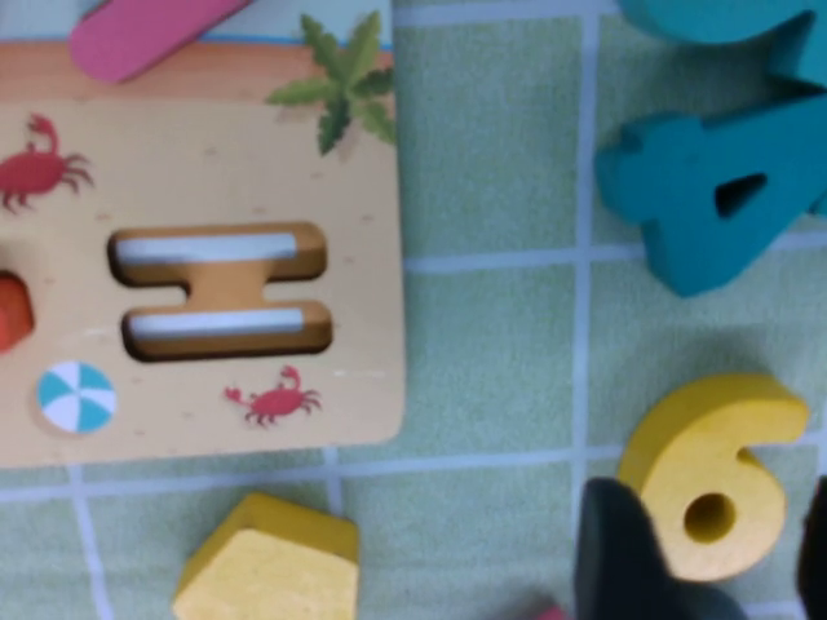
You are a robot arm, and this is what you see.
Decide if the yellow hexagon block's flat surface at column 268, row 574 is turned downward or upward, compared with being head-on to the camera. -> downward
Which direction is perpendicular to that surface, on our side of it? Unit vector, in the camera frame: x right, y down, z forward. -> [0.06, 0.34, -0.94]
